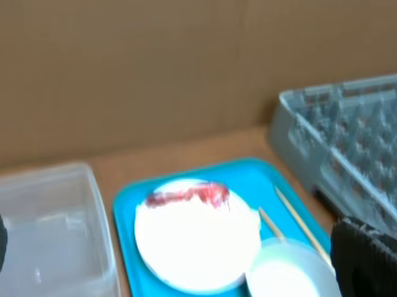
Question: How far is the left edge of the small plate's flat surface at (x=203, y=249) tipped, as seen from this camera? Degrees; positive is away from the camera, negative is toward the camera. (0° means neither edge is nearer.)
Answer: -7

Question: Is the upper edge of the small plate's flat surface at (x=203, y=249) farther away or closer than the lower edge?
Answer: Farther away.

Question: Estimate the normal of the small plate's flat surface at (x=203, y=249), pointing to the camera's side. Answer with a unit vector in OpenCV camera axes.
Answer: x=0.09, y=-0.74, z=-0.66

